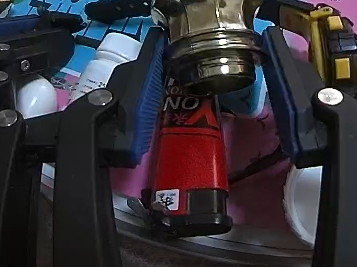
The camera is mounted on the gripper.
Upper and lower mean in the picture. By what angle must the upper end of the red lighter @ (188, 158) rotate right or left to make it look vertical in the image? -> Turn it left by 1°.
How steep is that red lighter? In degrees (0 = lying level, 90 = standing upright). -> 24°.
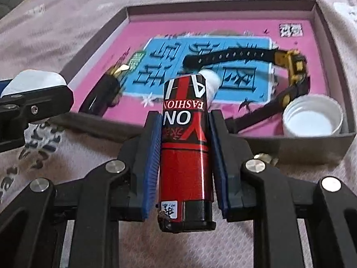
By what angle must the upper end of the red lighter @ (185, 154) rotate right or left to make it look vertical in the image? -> 0°.
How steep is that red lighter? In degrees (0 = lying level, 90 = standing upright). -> 7°.
